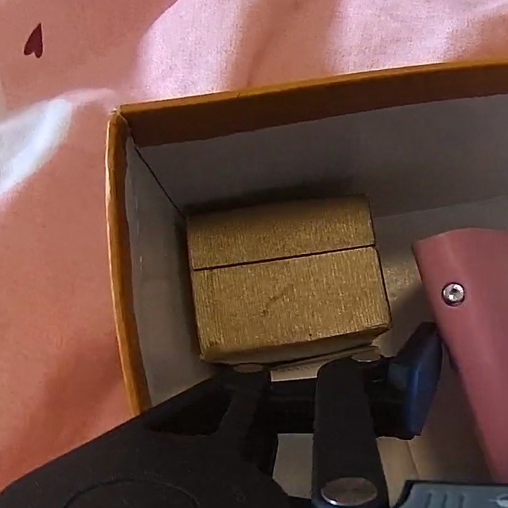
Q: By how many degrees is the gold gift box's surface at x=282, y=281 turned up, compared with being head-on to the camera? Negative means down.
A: 9
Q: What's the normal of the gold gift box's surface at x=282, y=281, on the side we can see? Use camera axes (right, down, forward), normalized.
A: (-0.08, -0.21, -0.97)
